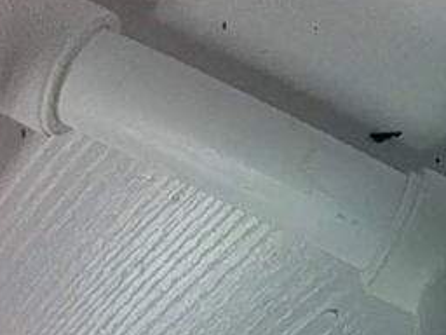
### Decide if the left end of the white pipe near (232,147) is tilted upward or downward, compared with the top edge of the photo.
Upward

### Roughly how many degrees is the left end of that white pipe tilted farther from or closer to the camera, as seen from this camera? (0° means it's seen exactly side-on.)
Farther from the camera by 8 degrees

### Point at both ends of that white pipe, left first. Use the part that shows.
(71,64) and (392,230)

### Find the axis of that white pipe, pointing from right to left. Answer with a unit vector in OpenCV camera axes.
[-0.88, -0.46, 0.12]

